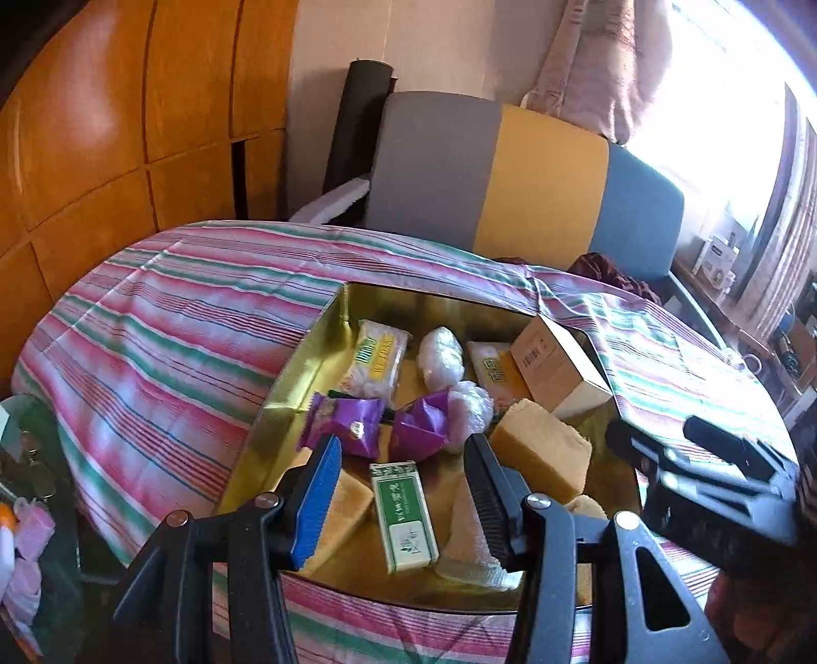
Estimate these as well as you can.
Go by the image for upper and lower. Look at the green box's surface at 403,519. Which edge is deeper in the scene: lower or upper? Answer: The upper edge
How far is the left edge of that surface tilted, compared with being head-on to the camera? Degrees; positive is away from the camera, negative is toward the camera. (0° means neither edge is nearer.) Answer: -2
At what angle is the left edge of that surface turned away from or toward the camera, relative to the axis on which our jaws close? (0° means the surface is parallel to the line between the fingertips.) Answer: 1 degree toward the camera
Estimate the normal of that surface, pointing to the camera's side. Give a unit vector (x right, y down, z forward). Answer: (0.05, -0.78, -0.62)
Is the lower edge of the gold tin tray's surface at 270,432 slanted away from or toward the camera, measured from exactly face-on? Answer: Away from the camera
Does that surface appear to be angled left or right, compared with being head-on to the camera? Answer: Right
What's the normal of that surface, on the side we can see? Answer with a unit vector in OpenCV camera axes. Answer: (0.99, 0.15, -0.05)
